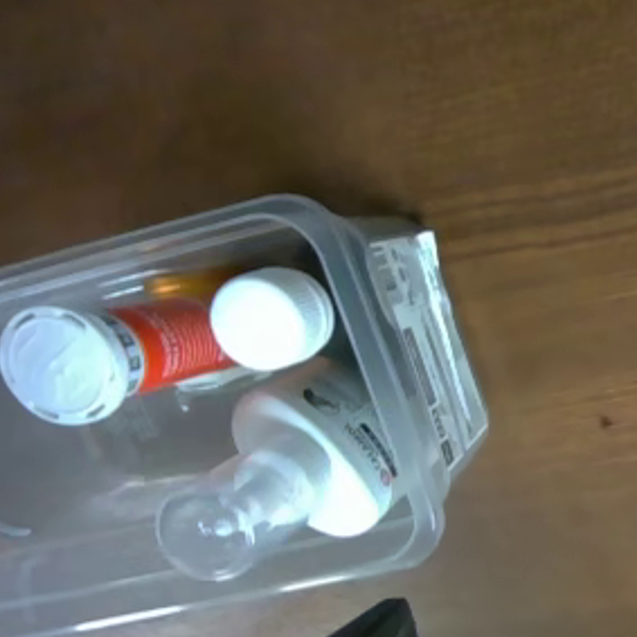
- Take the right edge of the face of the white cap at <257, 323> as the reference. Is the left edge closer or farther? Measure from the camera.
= farther
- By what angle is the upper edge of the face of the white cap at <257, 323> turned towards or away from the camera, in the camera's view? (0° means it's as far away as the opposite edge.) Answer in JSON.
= {"direction": "towards", "degrees": 20}
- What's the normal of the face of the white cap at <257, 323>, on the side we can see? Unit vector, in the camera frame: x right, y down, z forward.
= x=-0.41, y=0.29, z=-0.86
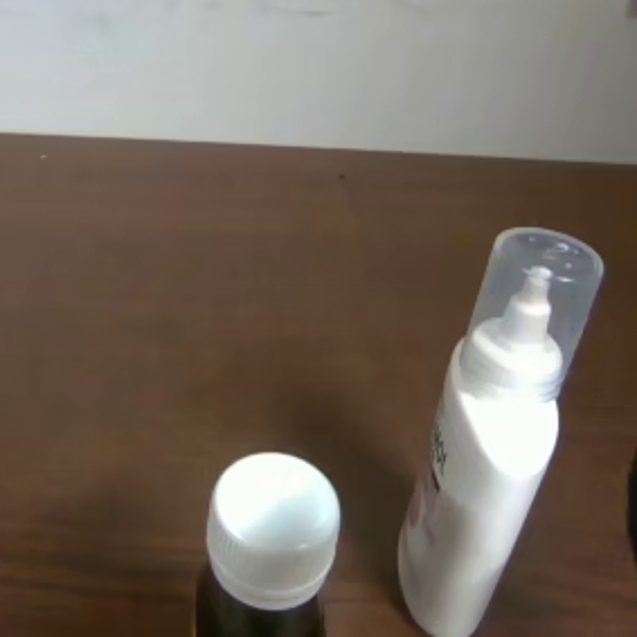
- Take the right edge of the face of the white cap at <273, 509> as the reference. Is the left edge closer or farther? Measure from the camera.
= closer
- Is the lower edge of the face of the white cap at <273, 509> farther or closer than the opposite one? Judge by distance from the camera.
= closer
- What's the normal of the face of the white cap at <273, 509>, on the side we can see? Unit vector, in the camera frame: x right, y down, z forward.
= x=0.16, y=-0.77, z=-0.61
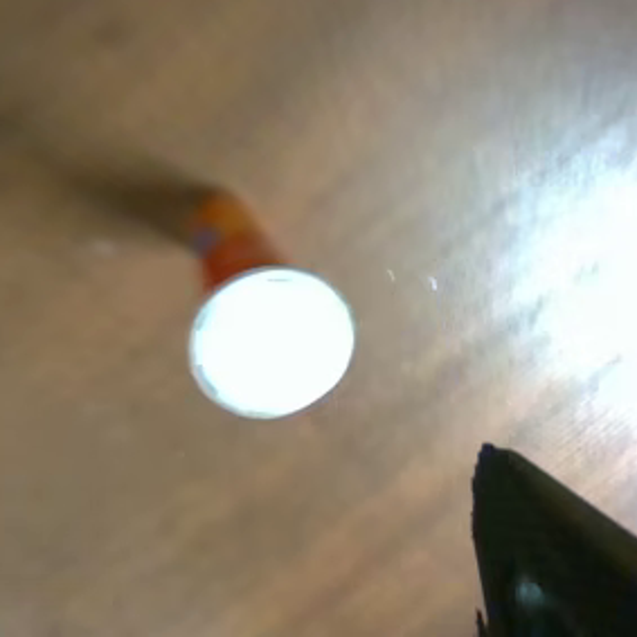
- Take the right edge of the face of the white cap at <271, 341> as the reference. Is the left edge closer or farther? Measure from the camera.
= closer
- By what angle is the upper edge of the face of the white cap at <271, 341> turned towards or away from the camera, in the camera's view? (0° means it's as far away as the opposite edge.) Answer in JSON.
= {"direction": "towards", "degrees": 14}
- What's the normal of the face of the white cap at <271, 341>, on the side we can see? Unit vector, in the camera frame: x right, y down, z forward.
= x=0.30, y=0.20, z=-0.93
